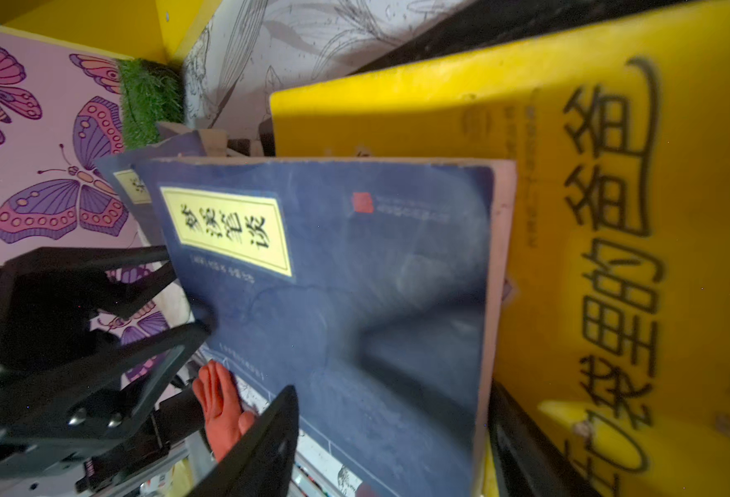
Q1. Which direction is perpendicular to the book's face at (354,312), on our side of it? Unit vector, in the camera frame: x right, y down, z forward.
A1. [-0.62, 0.32, -0.72]

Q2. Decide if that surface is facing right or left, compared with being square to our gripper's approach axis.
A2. left

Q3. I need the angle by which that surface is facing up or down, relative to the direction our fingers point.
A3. up by 5 degrees

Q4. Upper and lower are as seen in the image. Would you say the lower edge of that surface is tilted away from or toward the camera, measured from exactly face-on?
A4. away from the camera

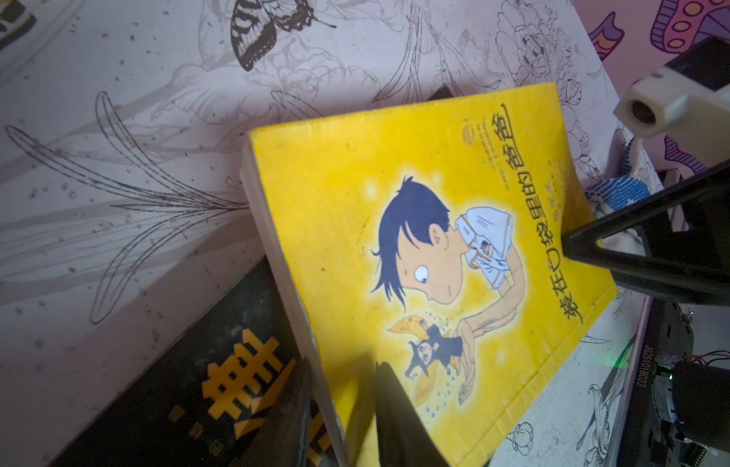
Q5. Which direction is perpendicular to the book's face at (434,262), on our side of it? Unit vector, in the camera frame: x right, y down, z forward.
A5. [0.54, -0.10, -0.83]

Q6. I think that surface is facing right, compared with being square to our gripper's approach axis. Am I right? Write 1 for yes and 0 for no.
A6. 1

